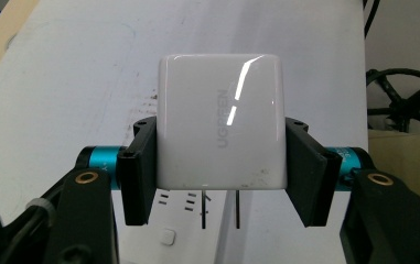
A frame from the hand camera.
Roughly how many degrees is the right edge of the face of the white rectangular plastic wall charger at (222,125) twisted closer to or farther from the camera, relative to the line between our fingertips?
2° closer
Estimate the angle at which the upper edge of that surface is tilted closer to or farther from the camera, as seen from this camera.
5° farther
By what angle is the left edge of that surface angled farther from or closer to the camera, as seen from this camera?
4° closer
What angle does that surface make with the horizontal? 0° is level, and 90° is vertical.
23°
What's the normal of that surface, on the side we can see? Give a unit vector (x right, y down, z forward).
x=0.02, y=-0.05, z=-1.00
